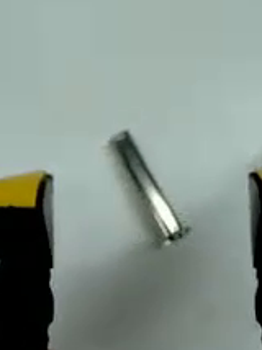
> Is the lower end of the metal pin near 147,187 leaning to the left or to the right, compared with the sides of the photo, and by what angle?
30° right
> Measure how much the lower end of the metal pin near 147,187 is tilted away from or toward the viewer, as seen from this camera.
1° toward
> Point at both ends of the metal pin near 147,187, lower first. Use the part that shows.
178,239 and 117,133
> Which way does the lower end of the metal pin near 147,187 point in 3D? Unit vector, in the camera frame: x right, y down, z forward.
(0.47, 0.88, -0.07)
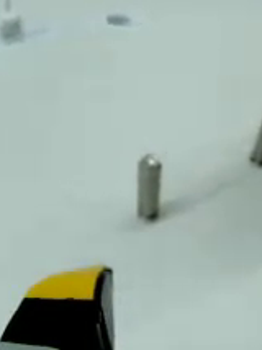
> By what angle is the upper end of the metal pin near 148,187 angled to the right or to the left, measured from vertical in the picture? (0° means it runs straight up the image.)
2° right
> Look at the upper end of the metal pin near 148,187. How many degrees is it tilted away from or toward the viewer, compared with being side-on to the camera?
48° toward
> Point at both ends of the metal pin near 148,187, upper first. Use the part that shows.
150,154 and 148,219
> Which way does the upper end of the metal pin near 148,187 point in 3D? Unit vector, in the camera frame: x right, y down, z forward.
(0.00, -0.70, -0.71)
